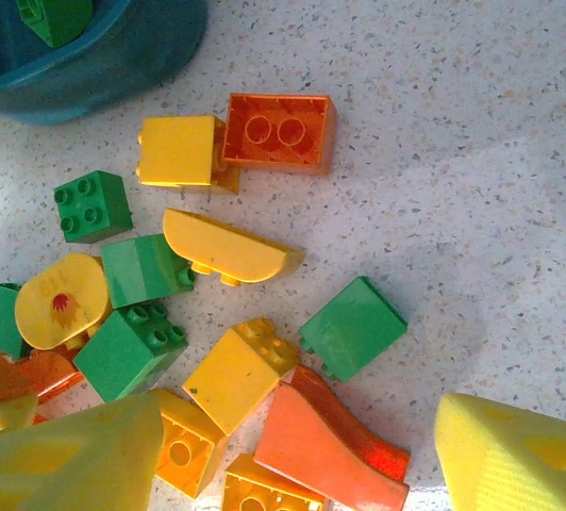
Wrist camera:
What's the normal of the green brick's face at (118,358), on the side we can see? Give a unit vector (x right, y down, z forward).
(-0.30, -0.02, -0.95)
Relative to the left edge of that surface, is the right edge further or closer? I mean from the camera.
Closer
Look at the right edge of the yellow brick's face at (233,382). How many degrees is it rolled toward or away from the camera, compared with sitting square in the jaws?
17° toward
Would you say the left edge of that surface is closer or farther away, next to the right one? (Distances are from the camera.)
Farther away
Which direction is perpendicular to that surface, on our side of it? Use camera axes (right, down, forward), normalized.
(-0.32, -0.03, -0.95)
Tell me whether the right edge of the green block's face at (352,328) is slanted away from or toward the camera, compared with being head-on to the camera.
Toward
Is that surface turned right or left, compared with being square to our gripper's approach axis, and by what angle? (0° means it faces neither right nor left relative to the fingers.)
18° left
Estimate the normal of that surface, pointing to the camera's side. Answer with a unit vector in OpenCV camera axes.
(-0.31, -0.02, -0.95)
